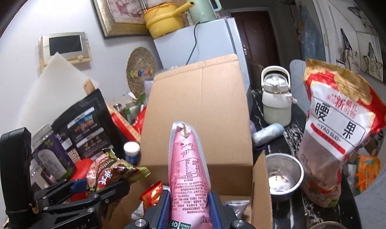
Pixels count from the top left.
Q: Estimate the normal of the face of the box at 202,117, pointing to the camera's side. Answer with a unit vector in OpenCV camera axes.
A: x=-0.37, y=-0.46, z=-0.81
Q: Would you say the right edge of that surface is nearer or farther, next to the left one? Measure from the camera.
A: nearer
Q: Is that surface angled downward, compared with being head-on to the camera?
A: no
